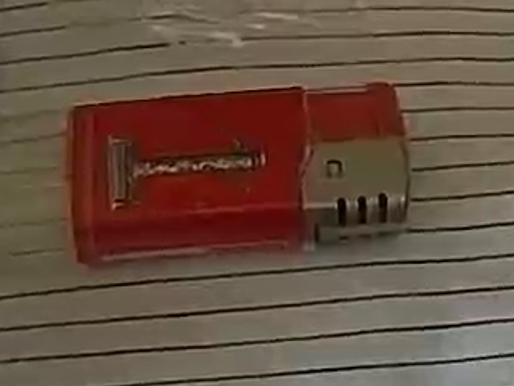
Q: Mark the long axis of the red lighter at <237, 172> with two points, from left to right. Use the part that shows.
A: <68, 187> and <407, 161>
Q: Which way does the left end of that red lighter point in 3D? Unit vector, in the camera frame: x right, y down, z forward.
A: (-1.00, 0.07, -0.07)
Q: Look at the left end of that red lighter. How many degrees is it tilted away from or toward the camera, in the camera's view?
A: Toward the camera by 3 degrees
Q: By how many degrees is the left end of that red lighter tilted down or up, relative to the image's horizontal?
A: Down by 4 degrees
